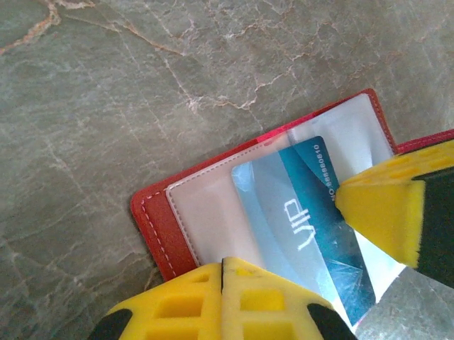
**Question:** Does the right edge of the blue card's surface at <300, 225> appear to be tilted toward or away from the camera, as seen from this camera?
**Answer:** Away from the camera

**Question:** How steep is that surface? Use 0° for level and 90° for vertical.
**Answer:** 6 degrees

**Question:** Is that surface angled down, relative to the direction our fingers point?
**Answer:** No

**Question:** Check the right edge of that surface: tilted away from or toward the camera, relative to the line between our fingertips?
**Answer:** Away from the camera

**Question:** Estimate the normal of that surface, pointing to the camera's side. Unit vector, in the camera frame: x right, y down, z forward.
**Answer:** (0.46, -0.17, -0.87)

